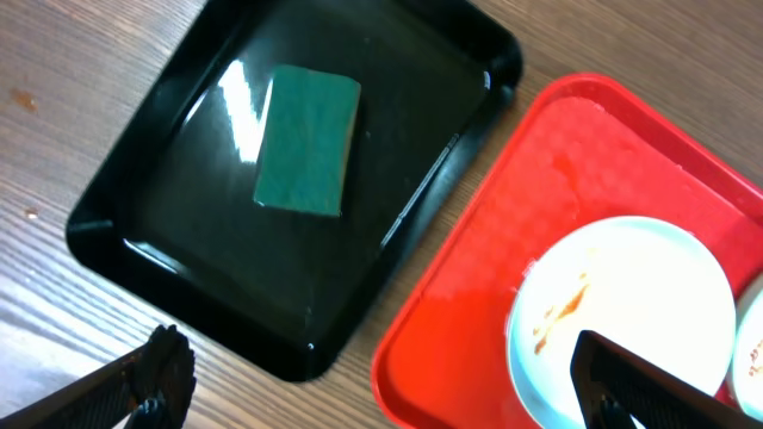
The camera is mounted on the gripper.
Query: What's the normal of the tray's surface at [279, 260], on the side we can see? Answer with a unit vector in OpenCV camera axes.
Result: x=0.09, y=0.07, z=-0.99
